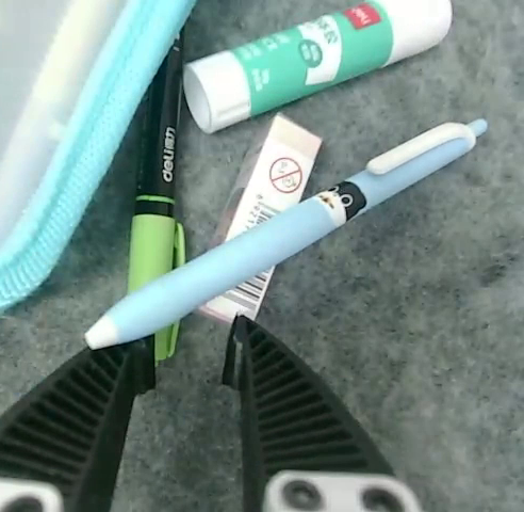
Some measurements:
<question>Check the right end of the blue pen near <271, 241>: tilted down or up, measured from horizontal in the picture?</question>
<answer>up</answer>
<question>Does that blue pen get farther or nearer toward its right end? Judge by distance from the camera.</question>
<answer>farther</answer>
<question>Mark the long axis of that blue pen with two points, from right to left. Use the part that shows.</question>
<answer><485, 119> and <88, 346></answer>
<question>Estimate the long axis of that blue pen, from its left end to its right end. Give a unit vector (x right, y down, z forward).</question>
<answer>[0.78, -0.46, 0.42]</answer>
